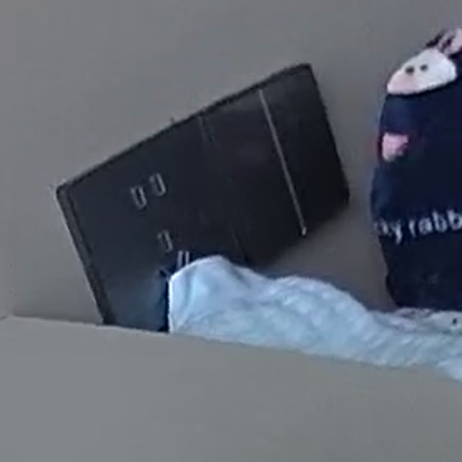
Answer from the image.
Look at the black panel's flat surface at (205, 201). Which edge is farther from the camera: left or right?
the right edge

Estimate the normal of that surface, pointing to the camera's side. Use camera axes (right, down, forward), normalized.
x=0.68, y=0.01, z=-0.73

